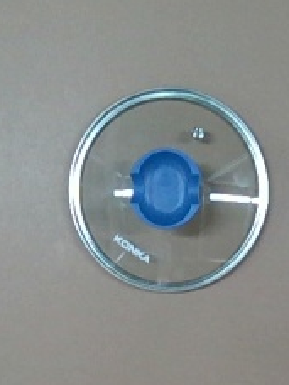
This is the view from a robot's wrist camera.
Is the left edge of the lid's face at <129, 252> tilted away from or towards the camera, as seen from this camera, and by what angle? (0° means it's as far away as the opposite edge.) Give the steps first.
Normal (right, down, forward): [-0.08, -0.08, -0.99]
Result: 6° away.
